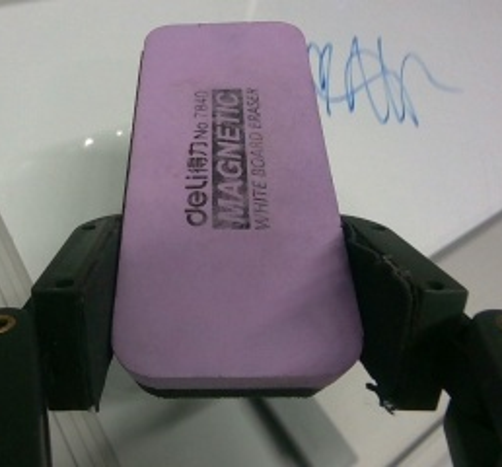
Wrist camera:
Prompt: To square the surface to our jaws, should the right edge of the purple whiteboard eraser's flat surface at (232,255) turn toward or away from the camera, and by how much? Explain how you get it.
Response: Normal (right, down, forward): [0.14, -0.44, -0.89]
Line between the fingertips: [0.99, 0.00, 0.15]
Result: turn it 1 degree toward the camera

